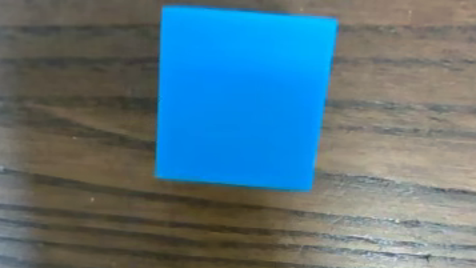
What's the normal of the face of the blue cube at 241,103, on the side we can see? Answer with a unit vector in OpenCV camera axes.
[-0.02, 0.10, -1.00]
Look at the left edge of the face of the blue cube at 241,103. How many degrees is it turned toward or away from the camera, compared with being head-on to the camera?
1 degree away
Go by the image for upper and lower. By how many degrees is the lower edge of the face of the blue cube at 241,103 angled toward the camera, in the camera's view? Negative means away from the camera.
-2
